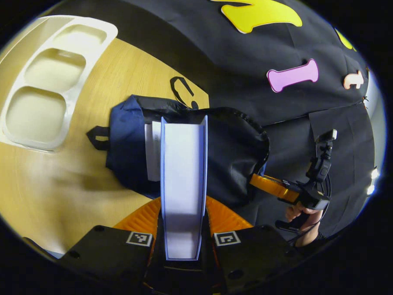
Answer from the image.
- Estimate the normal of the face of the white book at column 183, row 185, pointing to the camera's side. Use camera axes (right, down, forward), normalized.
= (0.12, -0.08, -0.99)
